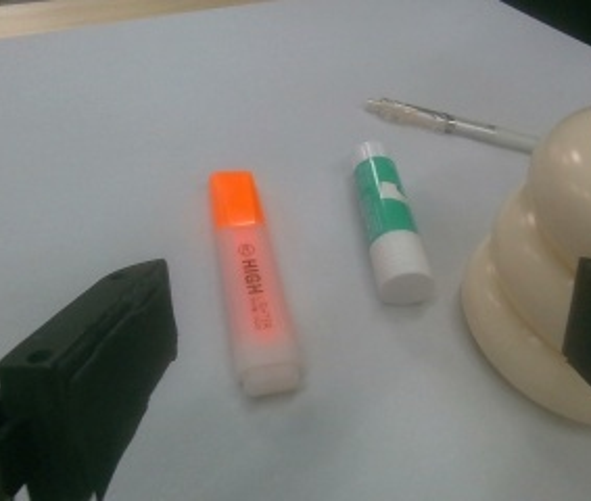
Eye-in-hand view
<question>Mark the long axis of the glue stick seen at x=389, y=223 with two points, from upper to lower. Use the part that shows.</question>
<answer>x=367, y=142 and x=410, y=304</answer>
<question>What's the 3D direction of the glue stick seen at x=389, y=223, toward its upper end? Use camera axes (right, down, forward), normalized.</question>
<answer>(-0.07, -0.78, 0.62)</answer>
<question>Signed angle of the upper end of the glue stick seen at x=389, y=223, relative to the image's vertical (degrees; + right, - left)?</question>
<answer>-15</answer>
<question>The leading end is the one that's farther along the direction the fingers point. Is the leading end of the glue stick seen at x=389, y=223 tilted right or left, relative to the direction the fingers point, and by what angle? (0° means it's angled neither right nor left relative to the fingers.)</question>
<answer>8° left</answer>
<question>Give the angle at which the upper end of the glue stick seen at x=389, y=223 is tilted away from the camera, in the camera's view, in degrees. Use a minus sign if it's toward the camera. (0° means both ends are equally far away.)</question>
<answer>42</answer>
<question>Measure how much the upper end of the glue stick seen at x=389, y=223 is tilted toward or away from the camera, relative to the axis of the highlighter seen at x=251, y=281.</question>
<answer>3° away from the camera</answer>
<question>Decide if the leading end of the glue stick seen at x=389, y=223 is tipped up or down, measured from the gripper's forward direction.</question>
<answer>up</answer>
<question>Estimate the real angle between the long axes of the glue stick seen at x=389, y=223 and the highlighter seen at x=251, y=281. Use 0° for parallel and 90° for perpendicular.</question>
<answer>9°</answer>
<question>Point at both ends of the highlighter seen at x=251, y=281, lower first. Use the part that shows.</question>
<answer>x=275, y=394 and x=227, y=170</answer>
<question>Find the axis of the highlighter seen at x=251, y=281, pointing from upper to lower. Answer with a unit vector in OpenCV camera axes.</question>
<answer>(0.23, 0.75, -0.62)</answer>
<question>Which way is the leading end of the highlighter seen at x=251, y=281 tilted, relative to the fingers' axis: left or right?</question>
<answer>left</answer>
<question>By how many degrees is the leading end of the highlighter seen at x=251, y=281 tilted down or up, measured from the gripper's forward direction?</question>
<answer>34° up</answer>
